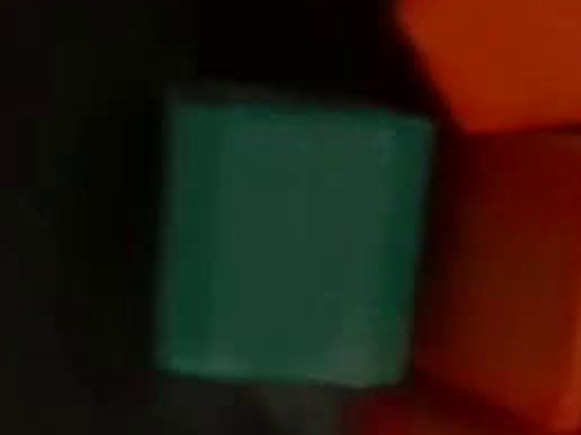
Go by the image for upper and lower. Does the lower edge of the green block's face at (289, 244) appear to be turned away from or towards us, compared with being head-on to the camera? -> Away
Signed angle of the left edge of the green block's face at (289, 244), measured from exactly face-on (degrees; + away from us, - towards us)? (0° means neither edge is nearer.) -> -6
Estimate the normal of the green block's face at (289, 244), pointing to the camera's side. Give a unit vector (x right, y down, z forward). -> x=0.10, y=0.25, z=-0.96
